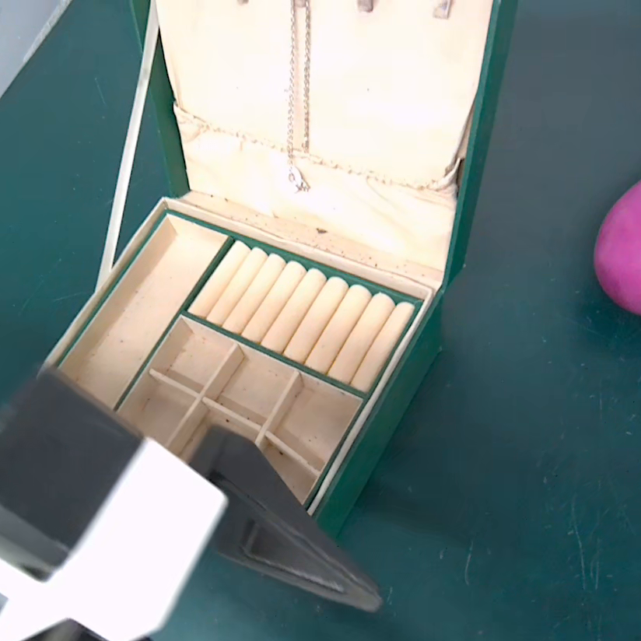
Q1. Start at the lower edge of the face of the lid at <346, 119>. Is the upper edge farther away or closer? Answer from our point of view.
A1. closer

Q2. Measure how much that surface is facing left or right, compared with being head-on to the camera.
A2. left by 29°

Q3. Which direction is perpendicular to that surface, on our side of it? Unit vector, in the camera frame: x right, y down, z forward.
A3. (-0.50, 0.51, -0.70)

